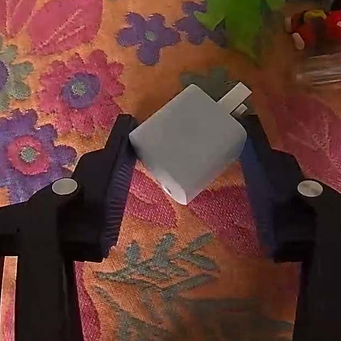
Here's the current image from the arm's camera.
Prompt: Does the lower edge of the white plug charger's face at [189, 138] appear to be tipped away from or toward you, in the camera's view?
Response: Toward.

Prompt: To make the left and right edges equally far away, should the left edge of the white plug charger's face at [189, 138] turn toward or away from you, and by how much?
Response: 0°.

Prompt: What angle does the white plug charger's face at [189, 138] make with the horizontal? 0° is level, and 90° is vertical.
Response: 3°.

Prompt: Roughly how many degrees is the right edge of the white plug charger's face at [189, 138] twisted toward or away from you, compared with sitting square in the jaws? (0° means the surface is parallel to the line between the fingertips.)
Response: Toward by 1°.

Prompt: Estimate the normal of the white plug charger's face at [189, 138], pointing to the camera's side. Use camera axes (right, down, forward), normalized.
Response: [-0.04, -0.21, -0.98]

